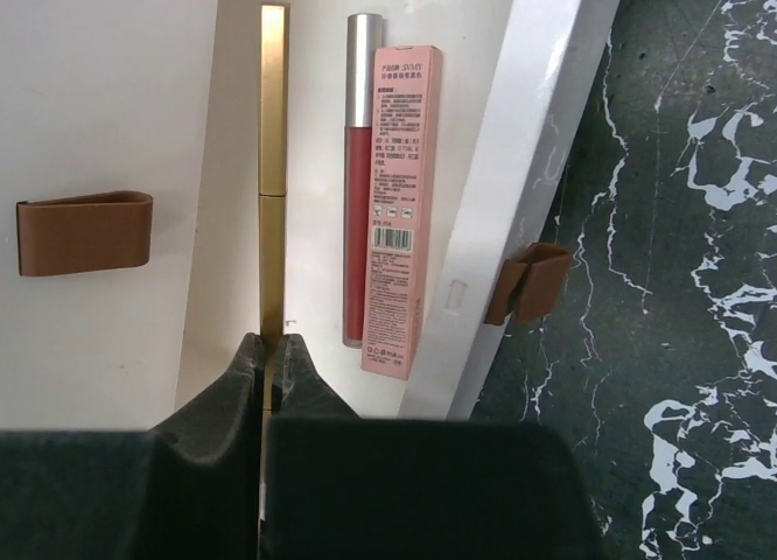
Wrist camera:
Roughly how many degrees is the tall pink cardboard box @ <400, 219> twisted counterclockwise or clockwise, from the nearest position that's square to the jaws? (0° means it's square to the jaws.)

0 degrees

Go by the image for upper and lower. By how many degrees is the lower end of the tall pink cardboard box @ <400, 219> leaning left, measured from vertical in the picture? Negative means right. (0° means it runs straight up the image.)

3

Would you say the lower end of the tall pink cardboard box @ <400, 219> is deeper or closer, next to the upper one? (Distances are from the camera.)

deeper

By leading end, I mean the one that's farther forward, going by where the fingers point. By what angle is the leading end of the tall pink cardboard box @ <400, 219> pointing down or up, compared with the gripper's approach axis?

58 degrees up

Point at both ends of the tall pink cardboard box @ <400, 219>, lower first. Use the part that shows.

<391, 378> and <409, 47>

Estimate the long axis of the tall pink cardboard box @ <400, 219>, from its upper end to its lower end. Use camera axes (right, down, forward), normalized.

x=-0.05, y=0.95, z=0.30

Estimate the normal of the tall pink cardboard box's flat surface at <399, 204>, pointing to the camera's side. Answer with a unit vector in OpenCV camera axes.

x=-0.29, y=0.27, z=-0.92

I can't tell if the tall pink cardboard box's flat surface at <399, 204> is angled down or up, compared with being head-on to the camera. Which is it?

down

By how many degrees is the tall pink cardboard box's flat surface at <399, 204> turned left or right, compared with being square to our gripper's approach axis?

31 degrees left

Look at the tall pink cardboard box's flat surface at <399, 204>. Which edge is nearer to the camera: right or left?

the right edge

